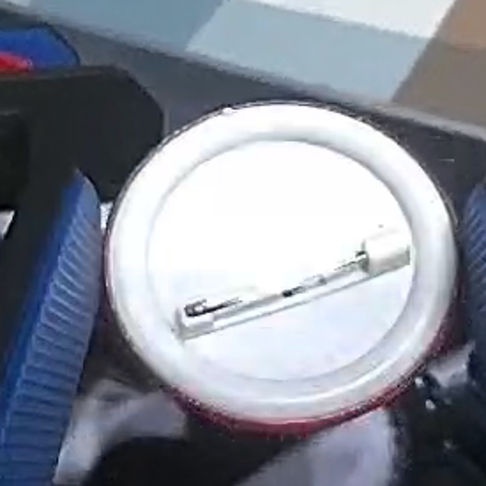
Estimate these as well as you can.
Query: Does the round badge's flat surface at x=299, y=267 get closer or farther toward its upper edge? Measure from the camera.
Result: Farther
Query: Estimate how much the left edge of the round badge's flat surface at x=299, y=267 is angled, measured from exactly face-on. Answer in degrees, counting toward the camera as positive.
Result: -2
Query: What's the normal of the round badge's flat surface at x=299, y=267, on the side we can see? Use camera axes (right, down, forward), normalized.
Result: x=-0.08, y=-0.32, z=-0.94
